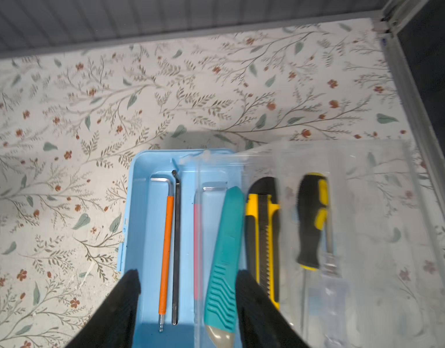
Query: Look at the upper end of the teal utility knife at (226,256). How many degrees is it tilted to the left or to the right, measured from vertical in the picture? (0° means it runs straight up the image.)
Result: Right by 7°.
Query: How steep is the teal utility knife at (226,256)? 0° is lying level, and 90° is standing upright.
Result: 3°.
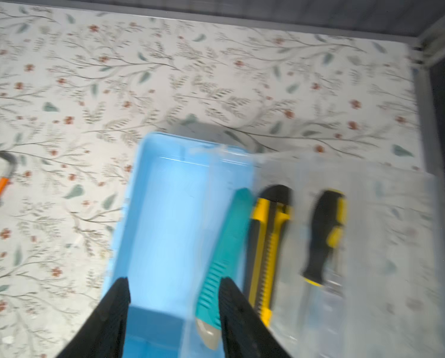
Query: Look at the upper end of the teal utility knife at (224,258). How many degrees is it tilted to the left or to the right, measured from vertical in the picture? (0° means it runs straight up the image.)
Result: Right by 19°.
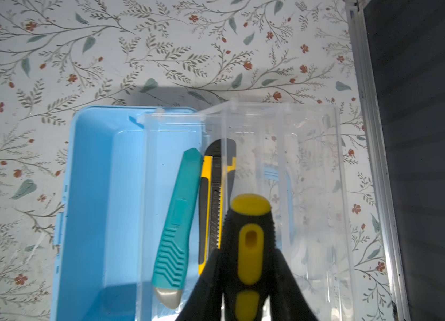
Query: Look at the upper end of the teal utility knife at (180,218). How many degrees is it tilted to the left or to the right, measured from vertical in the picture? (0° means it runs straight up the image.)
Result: Right by 11°.
